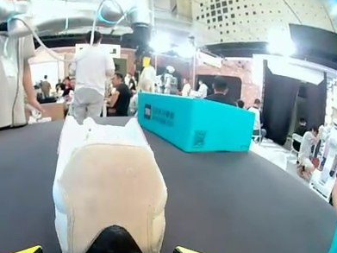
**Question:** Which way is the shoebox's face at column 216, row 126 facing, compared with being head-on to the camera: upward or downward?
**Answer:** downward

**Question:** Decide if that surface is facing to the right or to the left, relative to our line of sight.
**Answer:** to the right

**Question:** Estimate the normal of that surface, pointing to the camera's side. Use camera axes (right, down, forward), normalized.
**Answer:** (0.50, 0.22, -0.84)

